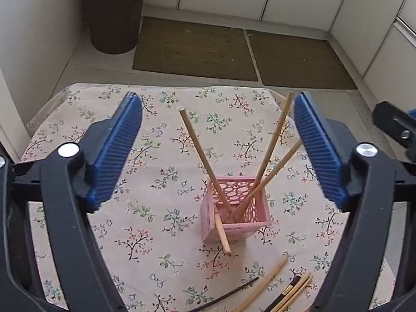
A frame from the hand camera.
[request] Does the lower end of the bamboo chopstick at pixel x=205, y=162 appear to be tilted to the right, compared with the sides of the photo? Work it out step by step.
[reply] Ends: lower x=231, y=213; upper x=181, y=109
Result: Yes
